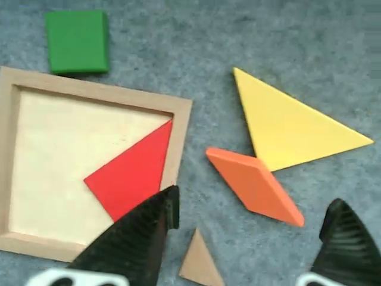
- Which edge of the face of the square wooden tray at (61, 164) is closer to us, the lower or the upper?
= the upper edge
